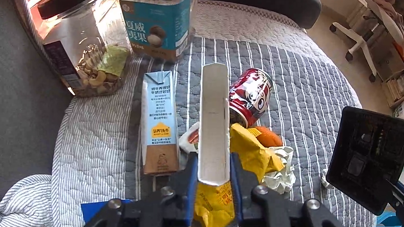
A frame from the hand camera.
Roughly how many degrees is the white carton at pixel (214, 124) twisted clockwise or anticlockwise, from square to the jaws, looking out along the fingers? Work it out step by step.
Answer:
Ends: upper (215, 63); lower (213, 185)
Axis, lower to upper (right, down, forward): (0.05, -0.91, 0.41)
Fingers: (0.05, -0.26, 0.96)
Result: clockwise by 2 degrees
